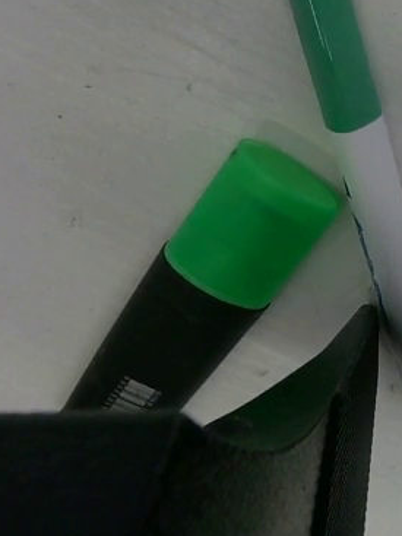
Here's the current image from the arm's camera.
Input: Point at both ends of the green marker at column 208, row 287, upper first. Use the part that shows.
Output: column 300, row 163 and column 103, row 429
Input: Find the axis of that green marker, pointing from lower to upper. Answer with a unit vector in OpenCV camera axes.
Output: (0.46, -0.68, -0.57)
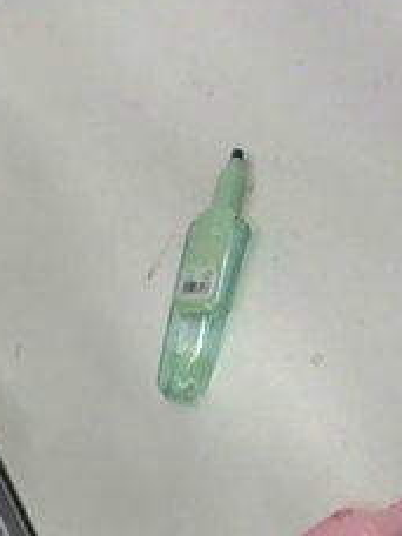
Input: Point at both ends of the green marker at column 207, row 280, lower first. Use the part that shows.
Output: column 177, row 401 and column 239, row 151
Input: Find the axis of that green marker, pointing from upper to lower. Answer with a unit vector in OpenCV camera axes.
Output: (-0.19, 0.93, -0.33)
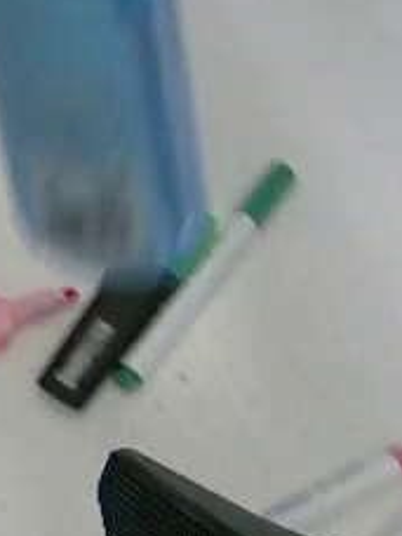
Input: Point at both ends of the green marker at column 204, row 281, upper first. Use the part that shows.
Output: column 290, row 167 and column 123, row 387
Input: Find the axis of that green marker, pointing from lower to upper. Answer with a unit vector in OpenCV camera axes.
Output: (0.54, -0.76, 0.37)
